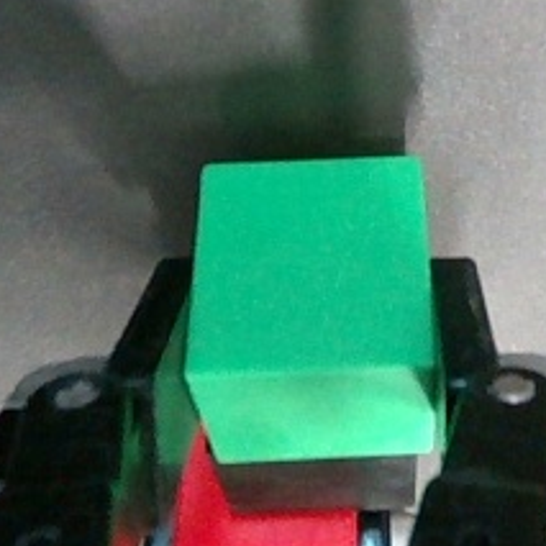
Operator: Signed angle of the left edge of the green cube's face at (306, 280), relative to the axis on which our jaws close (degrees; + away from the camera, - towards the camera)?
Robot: 1
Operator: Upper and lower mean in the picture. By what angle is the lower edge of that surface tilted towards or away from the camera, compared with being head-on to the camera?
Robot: 29° towards.
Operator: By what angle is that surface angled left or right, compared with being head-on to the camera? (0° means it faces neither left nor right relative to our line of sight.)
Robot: 6° left.
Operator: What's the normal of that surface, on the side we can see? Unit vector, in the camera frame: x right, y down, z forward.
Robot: x=-0.12, y=-0.49, z=-0.86
